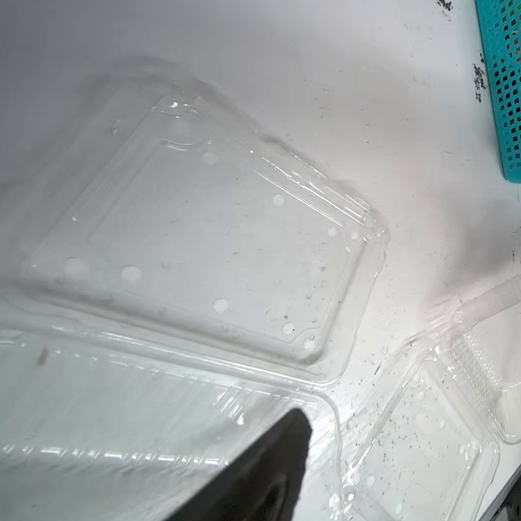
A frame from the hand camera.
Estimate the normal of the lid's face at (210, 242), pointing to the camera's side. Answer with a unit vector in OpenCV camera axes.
[0.32, -0.04, -0.95]
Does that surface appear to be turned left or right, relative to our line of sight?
Right.
